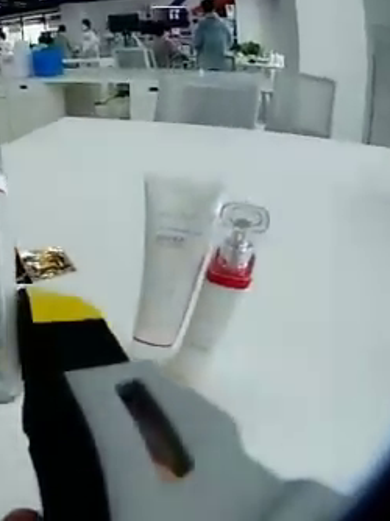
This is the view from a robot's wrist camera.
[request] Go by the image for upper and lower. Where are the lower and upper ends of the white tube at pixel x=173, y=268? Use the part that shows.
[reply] x=149, y=355 and x=186, y=177
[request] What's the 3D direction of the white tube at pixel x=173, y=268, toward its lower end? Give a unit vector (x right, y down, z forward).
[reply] x=-0.16, y=0.86, z=0.49
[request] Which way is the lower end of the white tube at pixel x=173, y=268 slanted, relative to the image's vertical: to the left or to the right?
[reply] to the left
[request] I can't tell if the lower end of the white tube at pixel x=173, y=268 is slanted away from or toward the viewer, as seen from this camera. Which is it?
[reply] away from the viewer
